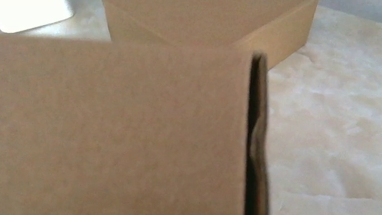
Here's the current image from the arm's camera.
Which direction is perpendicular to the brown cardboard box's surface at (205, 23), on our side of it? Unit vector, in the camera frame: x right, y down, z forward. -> [-0.08, -0.72, -0.68]
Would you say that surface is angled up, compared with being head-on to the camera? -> Yep
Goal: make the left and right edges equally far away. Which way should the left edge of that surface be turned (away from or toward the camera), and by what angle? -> Turn it 4 degrees toward the camera
